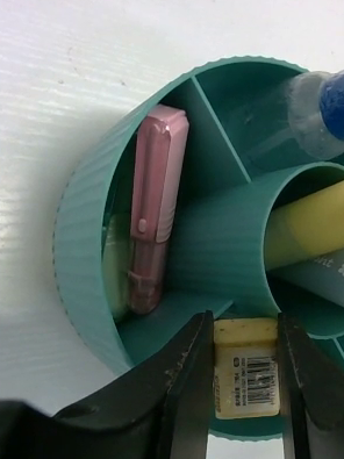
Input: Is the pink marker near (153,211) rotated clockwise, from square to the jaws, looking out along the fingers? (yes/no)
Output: yes
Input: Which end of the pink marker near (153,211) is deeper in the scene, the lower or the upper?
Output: lower
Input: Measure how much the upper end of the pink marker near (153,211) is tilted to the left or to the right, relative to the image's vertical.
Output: 7° right
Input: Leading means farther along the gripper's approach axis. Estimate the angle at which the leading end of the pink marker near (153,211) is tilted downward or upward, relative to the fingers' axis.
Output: 66° up
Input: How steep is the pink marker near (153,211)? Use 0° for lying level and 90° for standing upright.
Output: 28°
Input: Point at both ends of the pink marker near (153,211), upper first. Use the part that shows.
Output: (166,106) and (141,313)
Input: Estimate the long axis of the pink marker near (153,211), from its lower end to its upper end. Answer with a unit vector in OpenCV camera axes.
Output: (0.13, -0.91, -0.39)
